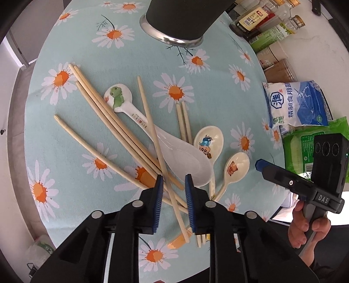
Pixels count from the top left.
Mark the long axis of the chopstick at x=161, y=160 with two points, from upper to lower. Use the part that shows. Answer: x=138, y=75 and x=188, y=242
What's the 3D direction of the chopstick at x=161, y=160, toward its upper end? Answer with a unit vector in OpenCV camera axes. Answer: [-0.28, -0.96, 0.08]
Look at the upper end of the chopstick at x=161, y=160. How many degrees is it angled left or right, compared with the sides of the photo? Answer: Left by 16°
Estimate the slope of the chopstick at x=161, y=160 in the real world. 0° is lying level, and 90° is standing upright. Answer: 4°
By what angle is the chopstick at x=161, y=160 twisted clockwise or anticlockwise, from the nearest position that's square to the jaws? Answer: Anticlockwise by 18°
